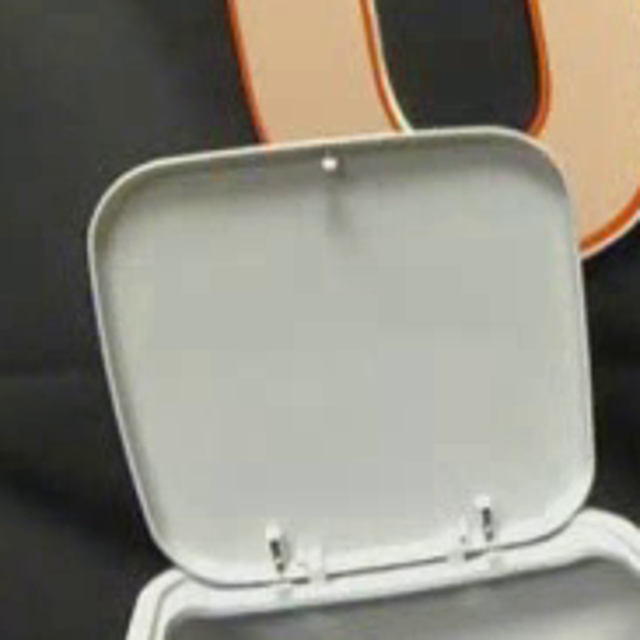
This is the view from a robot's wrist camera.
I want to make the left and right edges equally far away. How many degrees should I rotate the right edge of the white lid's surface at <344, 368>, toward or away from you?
Turn it toward me by 4°.
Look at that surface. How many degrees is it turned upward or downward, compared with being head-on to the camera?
Downward by 16°.
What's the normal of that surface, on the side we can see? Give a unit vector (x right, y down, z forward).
x=0.05, y=0.24, z=-0.97
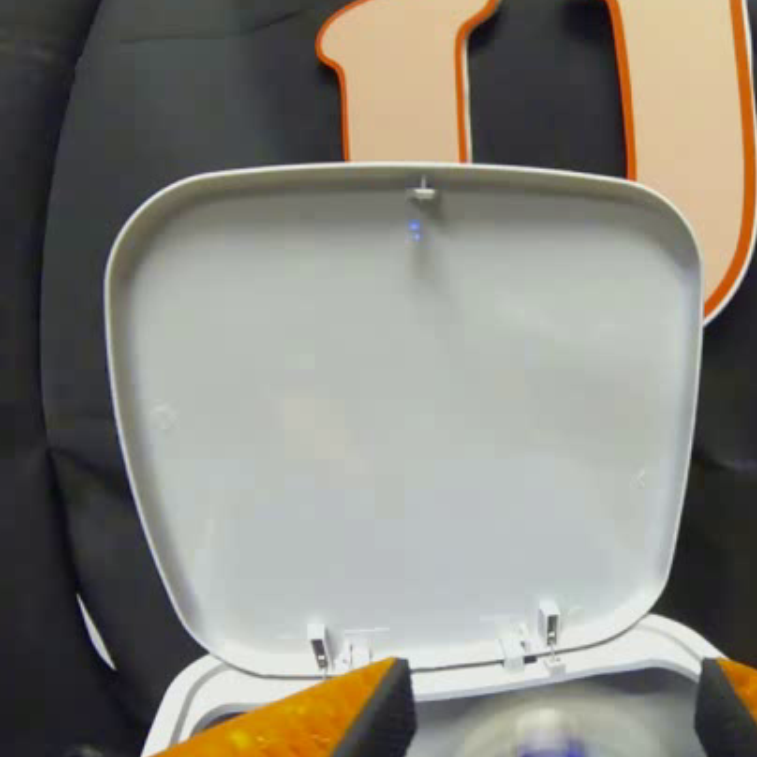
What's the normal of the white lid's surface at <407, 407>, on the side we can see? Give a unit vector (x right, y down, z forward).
x=0.09, y=0.18, z=-0.98
